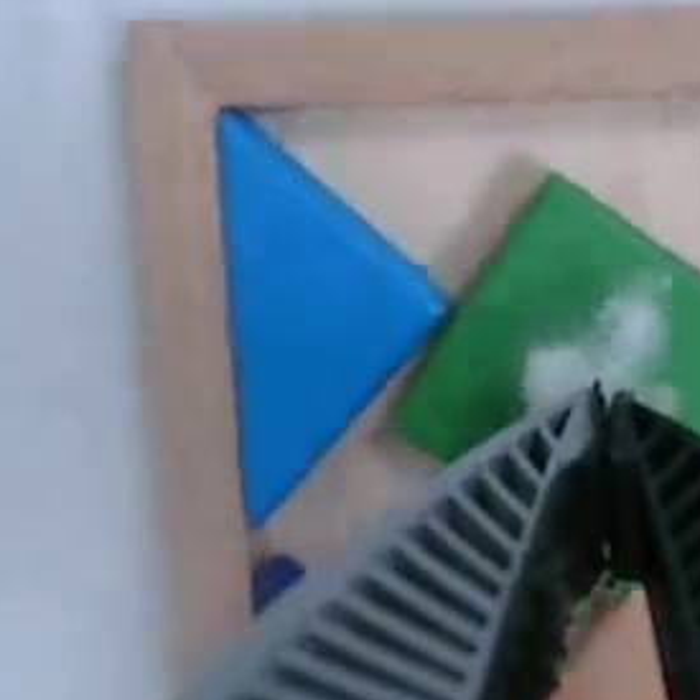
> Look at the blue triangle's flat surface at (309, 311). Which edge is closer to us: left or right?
Right
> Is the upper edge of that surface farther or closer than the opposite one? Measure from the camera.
Closer
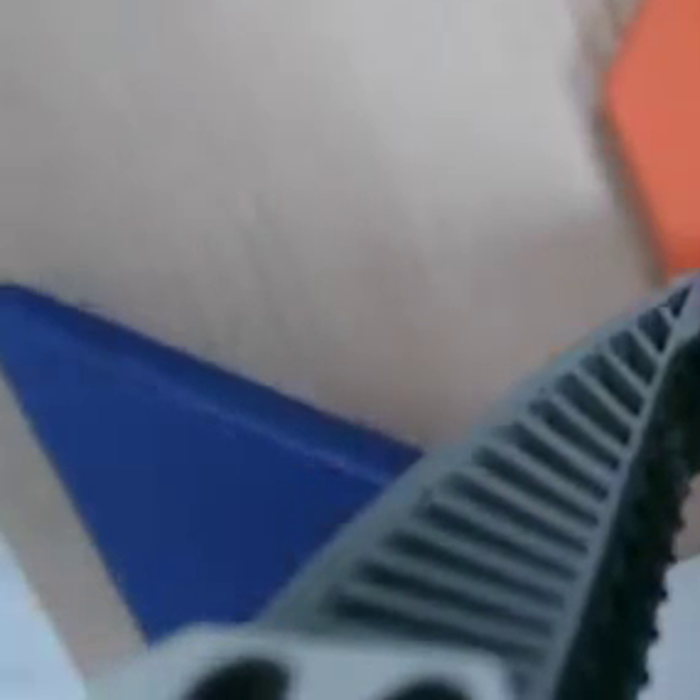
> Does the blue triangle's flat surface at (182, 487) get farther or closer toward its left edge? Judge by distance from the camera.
Farther
